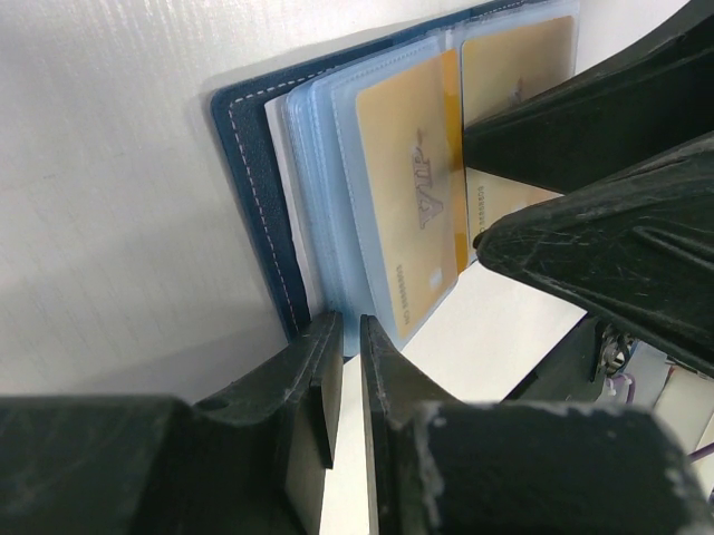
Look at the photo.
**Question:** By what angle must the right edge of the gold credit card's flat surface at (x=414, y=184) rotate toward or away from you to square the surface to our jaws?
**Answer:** Turn it 47° toward me

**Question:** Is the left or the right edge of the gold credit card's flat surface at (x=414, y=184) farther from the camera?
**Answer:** Right

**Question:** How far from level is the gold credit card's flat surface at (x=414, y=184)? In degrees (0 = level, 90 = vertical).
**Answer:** 5°

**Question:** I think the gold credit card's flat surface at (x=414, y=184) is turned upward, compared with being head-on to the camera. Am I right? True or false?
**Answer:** False

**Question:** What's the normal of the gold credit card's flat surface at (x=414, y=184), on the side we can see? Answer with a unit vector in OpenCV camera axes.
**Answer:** [0.71, 0.26, -0.66]

